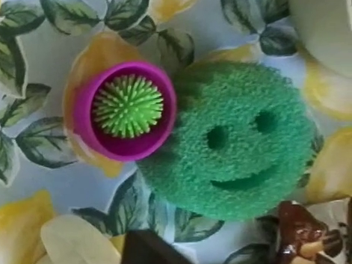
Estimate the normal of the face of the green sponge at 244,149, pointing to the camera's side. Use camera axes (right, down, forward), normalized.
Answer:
[0.58, 0.11, -0.81]
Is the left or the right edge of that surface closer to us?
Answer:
Left
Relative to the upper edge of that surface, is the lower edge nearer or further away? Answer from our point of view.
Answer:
Further away
